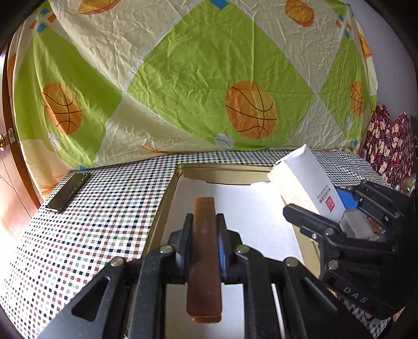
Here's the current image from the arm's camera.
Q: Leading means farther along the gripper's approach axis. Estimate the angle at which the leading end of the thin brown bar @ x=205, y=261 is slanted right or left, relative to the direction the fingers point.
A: 1° right
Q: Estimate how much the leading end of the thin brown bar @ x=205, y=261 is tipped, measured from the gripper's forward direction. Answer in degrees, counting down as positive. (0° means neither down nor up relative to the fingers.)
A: -11
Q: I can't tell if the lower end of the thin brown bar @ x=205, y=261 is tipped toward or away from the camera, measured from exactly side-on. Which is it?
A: toward
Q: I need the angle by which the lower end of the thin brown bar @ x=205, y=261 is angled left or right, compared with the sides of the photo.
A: 0°
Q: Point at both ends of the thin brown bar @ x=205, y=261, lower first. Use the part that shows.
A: x=205, y=323 and x=205, y=197
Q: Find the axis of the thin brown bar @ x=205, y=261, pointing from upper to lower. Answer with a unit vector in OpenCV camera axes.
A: [0.02, 0.40, -0.92]
